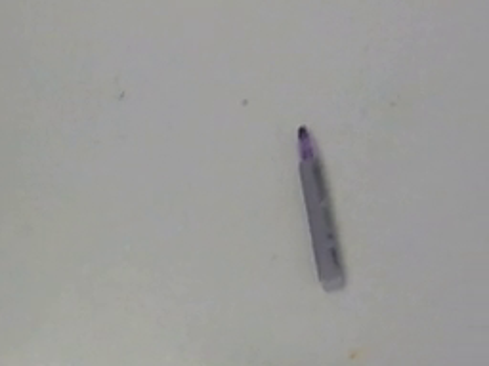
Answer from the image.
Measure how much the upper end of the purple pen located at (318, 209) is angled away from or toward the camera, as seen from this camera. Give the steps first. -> Ends: upper (302, 126); lower (333, 290)
Axis, lower to upper (right, down, forward): [-0.19, -0.86, 0.47]
Result: 26 deg away from the camera
